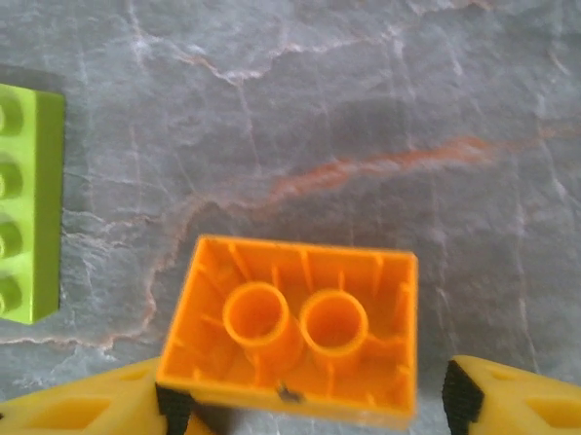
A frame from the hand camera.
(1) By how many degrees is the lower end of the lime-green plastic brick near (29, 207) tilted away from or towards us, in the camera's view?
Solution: 14° away
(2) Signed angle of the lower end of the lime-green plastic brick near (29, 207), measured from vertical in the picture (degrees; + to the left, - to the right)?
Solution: 0
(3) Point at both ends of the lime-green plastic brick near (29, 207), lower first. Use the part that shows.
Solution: (29, 324) and (29, 88)
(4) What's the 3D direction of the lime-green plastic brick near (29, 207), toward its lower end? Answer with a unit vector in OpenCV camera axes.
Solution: (-0.15, 0.97, 0.20)
